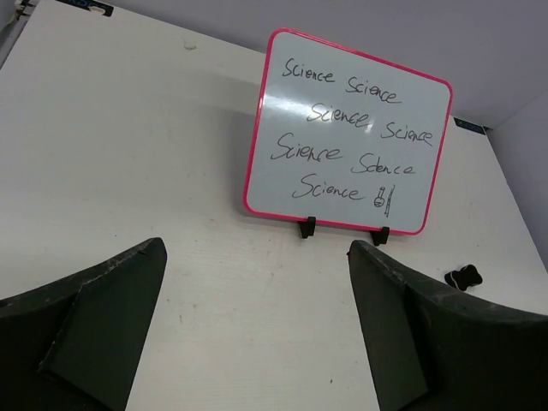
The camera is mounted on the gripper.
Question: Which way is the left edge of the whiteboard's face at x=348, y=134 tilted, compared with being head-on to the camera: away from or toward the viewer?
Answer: Toward

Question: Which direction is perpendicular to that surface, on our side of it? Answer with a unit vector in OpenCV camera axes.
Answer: [0.32, 0.14, -0.94]

